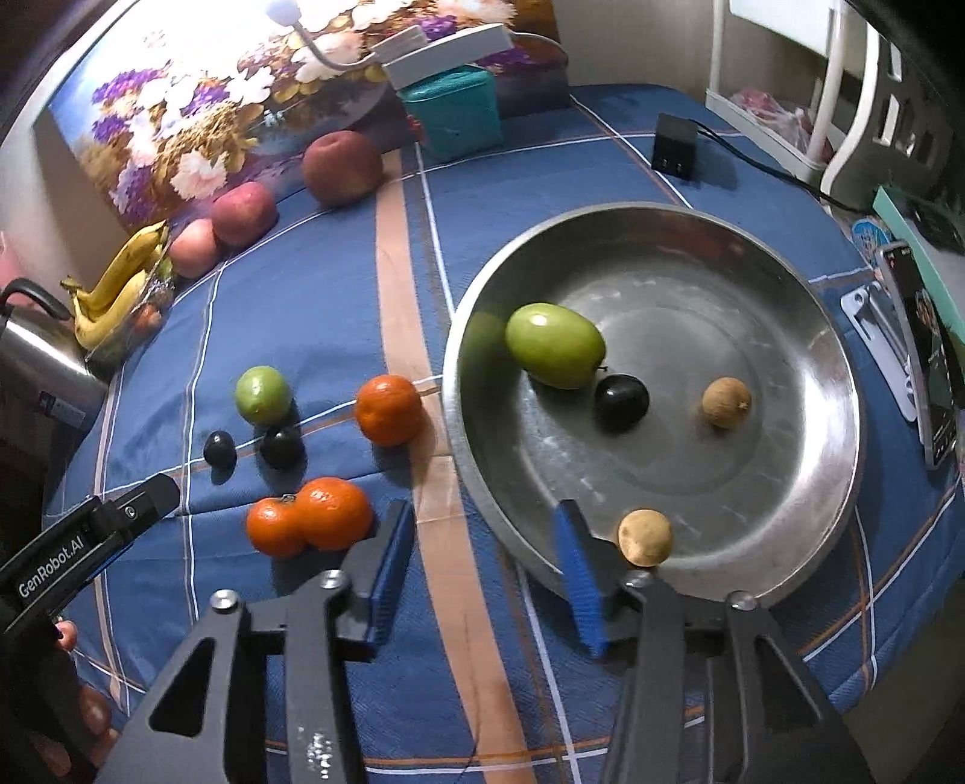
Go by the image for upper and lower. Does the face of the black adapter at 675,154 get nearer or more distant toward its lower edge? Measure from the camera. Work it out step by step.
Normal (right, down, forward): [-0.38, 0.85, -0.37]
Result: more distant
